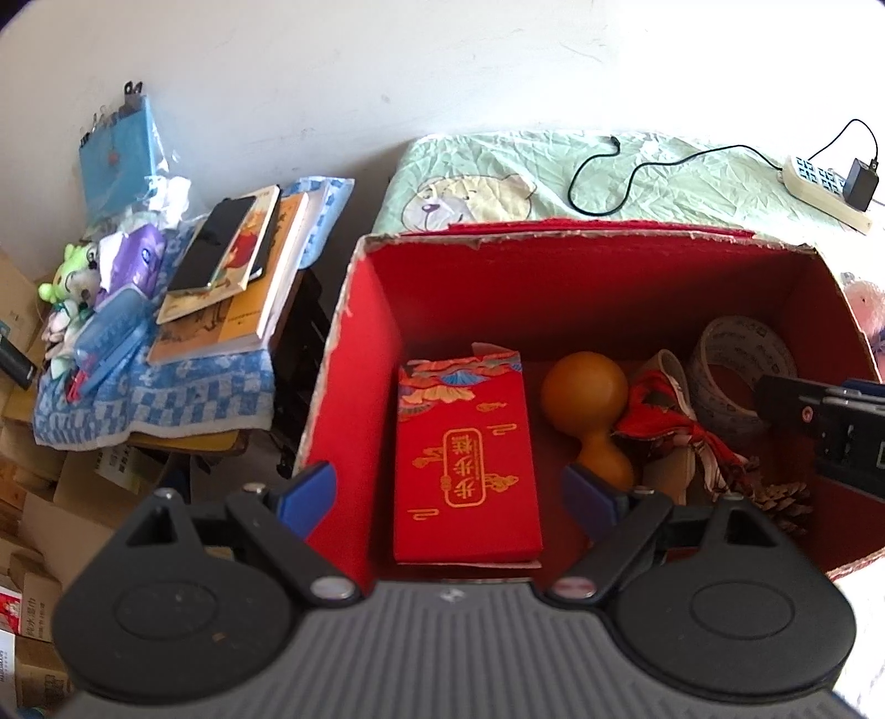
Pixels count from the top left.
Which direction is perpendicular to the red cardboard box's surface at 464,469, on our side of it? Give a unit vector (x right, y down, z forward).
[-0.17, -0.55, -0.81]
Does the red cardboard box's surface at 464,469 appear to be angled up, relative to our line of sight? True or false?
True.
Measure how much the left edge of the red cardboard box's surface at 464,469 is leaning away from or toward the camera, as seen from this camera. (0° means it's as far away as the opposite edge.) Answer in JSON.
{"direction": "away", "degrees": 8}
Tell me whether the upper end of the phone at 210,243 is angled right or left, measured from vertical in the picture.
Right.
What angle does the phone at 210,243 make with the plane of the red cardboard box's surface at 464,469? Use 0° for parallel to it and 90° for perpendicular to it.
2°.
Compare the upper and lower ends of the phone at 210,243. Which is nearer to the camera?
The lower end.
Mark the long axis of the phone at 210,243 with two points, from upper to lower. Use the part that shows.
244,189 and 180,299
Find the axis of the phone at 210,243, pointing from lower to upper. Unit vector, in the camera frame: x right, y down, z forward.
[0.08, -0.85, 0.51]
